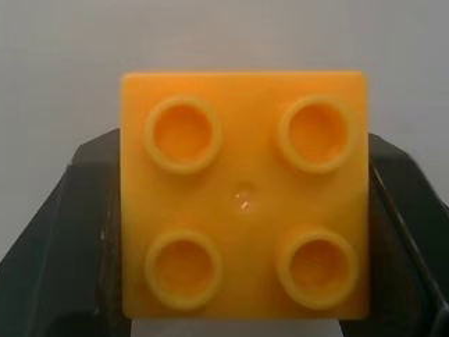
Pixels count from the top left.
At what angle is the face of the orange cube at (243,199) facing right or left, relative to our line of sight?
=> 6° right
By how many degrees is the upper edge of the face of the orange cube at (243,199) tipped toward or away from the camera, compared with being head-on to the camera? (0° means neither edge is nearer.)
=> 8° toward
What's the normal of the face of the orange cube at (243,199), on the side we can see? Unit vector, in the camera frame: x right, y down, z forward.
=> [0.06, 0.08, -0.99]
